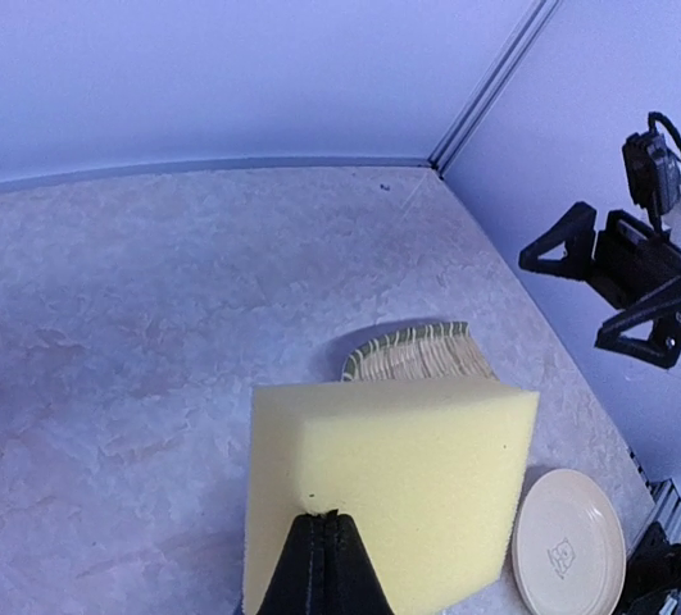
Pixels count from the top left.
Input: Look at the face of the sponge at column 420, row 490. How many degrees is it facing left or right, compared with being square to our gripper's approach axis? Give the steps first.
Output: Normal (right, down, forward): [0.54, 0.05, -0.84]
Fingers: [-0.05, -0.44, 0.90]
Result: 31° right.
